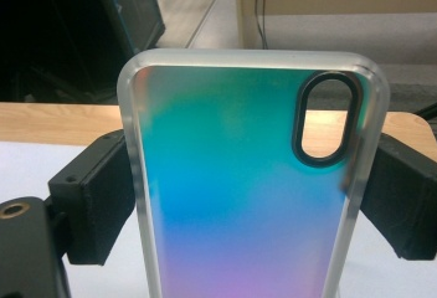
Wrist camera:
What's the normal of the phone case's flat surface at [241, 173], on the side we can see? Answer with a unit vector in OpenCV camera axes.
[-0.03, 0.39, -0.92]

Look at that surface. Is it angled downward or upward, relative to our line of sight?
Downward

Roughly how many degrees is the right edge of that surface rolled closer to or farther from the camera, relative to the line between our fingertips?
Closer to the camera by 1 degree

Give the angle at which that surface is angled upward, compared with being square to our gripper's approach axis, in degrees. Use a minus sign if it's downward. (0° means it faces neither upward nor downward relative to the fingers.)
-5

